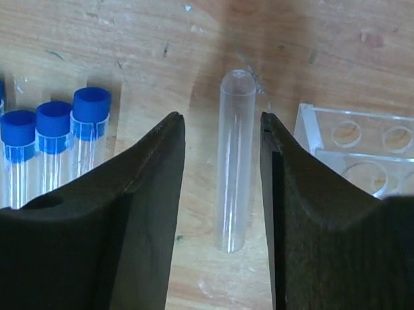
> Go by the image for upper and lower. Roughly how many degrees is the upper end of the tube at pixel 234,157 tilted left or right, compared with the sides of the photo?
3° right
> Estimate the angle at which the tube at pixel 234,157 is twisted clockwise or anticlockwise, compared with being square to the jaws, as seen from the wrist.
3° clockwise
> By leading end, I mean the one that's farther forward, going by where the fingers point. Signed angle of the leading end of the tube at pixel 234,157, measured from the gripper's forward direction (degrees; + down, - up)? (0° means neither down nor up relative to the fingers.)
-63
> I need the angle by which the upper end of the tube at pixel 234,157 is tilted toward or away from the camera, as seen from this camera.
36° toward the camera
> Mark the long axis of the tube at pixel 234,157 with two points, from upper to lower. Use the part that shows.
238,69 and 229,252
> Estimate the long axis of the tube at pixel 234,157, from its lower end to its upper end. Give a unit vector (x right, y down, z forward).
x=0.01, y=-0.83, z=-0.56
